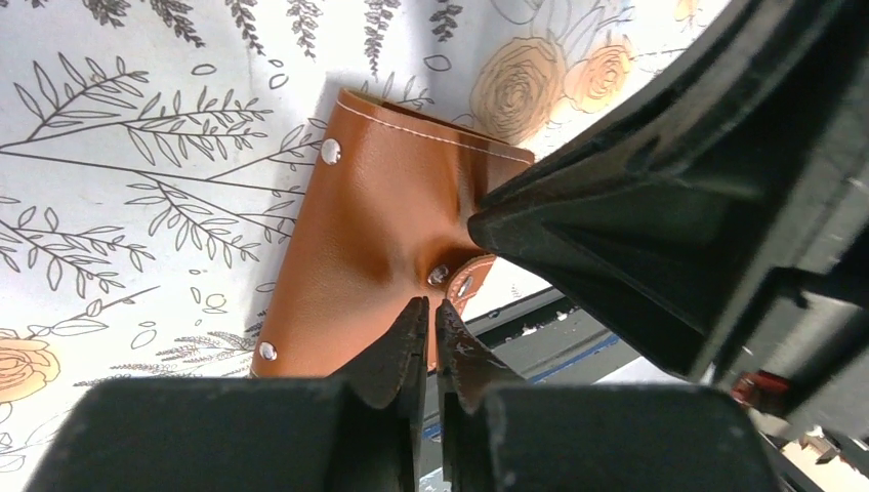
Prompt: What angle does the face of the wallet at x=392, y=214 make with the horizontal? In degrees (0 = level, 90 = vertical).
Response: 4°

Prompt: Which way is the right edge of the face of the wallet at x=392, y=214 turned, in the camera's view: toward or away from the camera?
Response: away

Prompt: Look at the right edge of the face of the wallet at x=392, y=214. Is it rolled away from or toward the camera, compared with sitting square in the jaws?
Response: away

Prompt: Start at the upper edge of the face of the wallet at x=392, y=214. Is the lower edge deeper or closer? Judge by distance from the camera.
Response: deeper

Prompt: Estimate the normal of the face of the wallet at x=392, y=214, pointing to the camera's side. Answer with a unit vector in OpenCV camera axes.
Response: [0.43, 0.58, -0.69]

